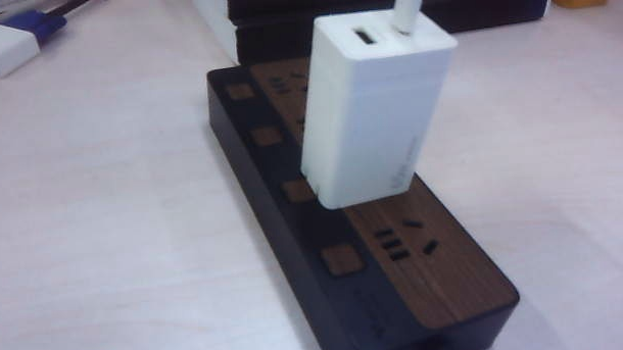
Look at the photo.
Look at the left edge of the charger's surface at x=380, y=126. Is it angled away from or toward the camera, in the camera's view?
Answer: toward
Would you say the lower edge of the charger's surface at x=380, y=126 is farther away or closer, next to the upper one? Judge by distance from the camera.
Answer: farther away
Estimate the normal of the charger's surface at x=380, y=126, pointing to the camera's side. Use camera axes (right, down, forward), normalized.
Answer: [0.32, 0.63, -0.71]
